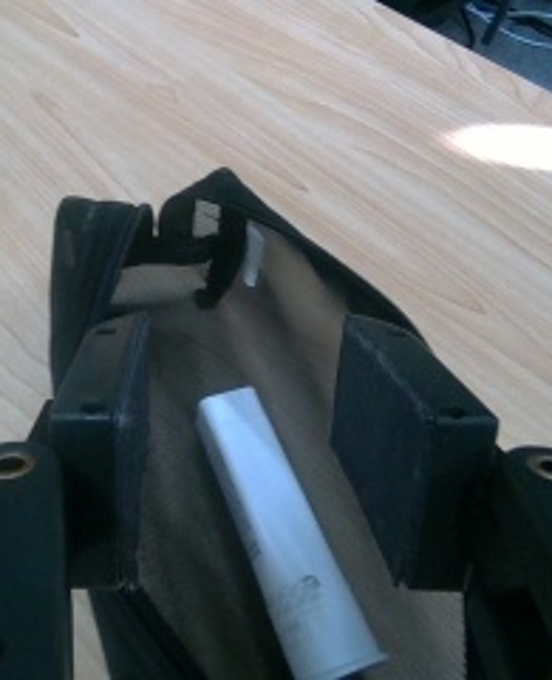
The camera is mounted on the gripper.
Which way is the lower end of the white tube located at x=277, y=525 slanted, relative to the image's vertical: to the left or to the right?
To the right
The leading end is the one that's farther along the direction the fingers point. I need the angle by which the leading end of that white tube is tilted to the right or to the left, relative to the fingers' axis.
22° to the left
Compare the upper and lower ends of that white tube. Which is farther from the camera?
The upper end
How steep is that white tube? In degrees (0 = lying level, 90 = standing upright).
6°
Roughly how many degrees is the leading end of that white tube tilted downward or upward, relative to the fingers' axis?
31° upward
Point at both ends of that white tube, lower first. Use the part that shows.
x=348, y=678 and x=215, y=393
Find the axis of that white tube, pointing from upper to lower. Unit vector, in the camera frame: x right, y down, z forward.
(0.41, 0.71, -0.57)
